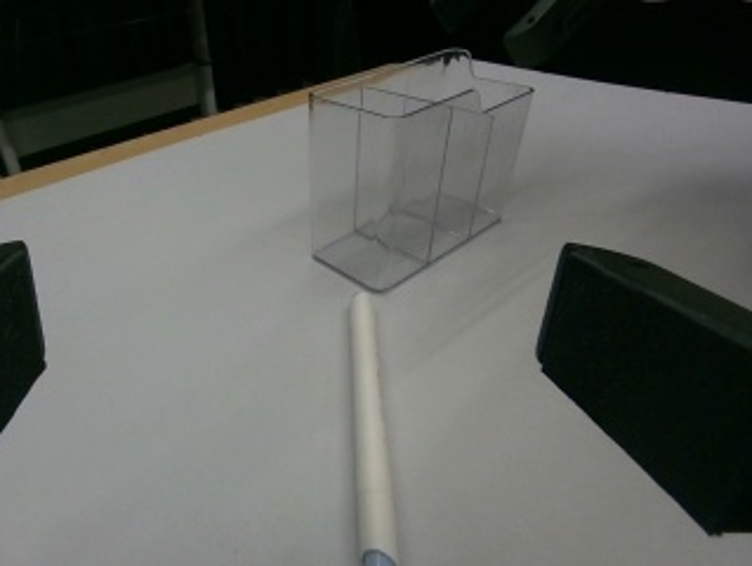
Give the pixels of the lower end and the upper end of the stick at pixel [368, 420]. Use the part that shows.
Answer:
[378, 565] and [360, 293]
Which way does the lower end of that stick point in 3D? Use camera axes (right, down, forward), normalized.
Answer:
[0.07, 0.60, -0.80]
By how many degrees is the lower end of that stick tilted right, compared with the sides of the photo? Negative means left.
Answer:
4
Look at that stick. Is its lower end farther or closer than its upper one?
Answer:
Closer.
